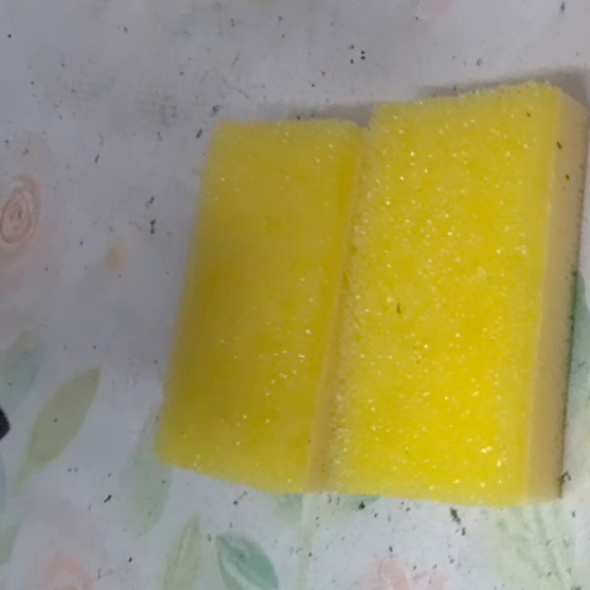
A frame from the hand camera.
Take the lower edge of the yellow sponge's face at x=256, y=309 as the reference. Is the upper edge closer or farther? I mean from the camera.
Farther
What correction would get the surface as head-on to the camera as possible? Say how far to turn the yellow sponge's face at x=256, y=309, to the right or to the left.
Turn it 57 deg right
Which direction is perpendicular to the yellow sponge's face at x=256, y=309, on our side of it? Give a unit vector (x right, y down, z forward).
[-0.80, -0.20, -0.57]
